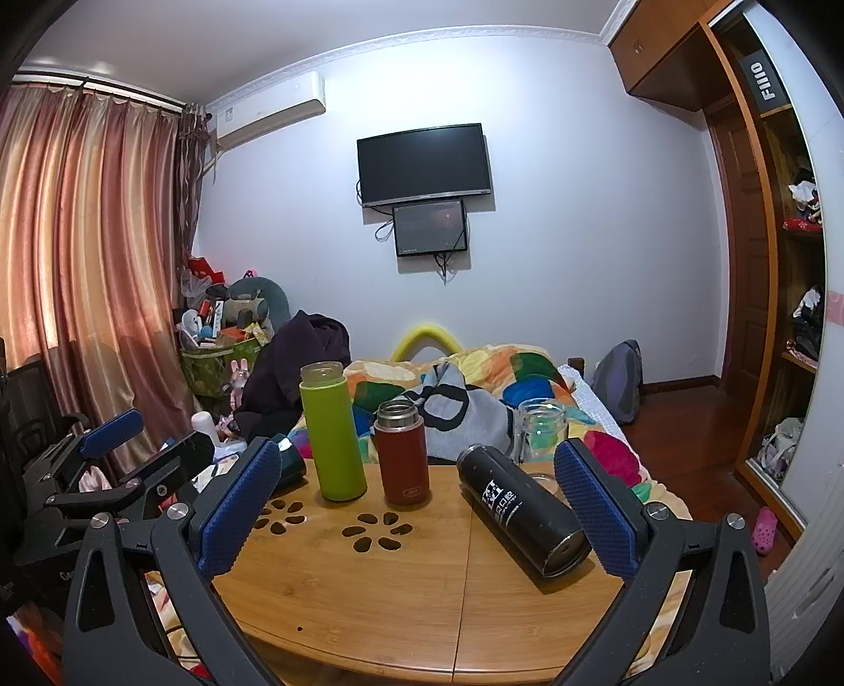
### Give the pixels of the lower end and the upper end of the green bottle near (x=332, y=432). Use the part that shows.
(x=347, y=500) and (x=319, y=362)

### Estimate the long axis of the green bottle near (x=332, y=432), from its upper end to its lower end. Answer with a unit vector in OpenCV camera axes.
x=0.10, y=0.98, z=0.16

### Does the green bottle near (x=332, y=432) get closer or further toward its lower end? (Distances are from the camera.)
further

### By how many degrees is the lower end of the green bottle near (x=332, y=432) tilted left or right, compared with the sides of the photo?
12° right

